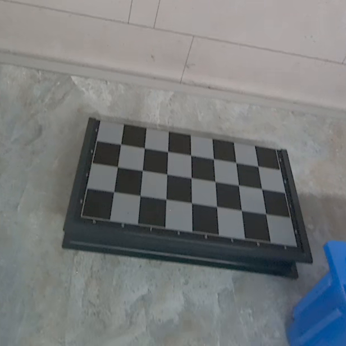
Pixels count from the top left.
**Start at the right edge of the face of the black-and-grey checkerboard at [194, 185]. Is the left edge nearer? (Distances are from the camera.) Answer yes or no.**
yes

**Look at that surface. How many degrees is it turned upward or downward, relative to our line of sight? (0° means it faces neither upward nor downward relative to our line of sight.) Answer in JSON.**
{"direction": "up", "degrees": 32}

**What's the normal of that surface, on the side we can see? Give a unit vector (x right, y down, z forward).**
(0.18, -0.53, -0.83)

